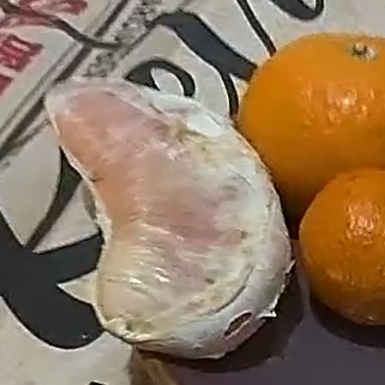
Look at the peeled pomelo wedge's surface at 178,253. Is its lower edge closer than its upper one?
yes
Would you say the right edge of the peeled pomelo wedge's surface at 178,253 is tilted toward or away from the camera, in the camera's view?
toward
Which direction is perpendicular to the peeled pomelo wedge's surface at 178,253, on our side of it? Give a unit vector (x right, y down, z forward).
(-0.09, -0.78, -0.62)
